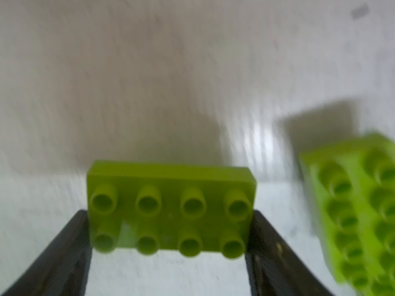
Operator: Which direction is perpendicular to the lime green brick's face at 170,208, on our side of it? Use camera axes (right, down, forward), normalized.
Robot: x=0.13, y=0.36, z=-0.92
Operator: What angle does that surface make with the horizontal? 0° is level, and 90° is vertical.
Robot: 10 degrees
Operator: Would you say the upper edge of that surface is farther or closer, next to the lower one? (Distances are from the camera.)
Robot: closer
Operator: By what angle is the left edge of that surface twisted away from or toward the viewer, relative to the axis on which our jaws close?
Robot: toward by 1 degree
